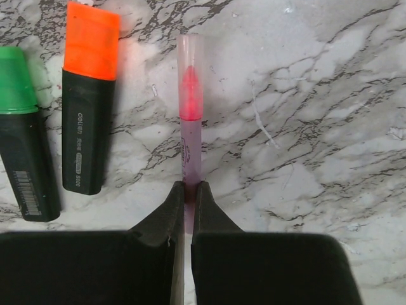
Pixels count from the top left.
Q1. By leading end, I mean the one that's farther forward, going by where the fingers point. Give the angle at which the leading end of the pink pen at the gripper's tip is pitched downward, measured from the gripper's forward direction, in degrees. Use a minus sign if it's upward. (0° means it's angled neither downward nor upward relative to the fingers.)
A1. -62

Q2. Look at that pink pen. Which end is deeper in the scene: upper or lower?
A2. Lower.

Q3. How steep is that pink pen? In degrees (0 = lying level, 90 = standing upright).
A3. 2 degrees.

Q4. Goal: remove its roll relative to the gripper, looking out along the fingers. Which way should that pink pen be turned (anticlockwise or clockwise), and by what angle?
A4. Turn it anticlockwise by 1 degree.

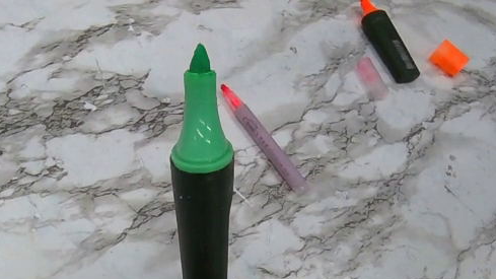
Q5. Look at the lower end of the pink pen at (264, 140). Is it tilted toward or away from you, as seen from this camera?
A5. Toward.

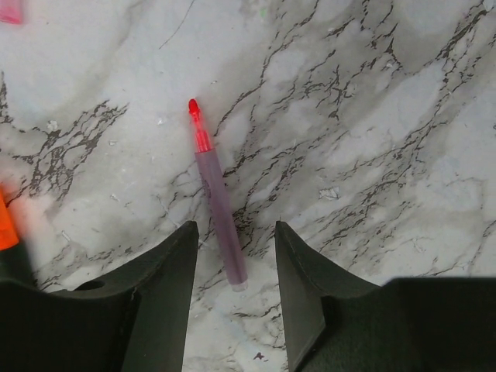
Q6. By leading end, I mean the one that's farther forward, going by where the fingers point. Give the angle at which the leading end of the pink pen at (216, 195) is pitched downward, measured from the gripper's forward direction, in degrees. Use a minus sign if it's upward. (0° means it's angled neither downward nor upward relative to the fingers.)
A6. -55

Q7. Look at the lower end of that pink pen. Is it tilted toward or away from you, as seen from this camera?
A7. Away.

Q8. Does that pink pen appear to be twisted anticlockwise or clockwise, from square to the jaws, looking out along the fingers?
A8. Anticlockwise.

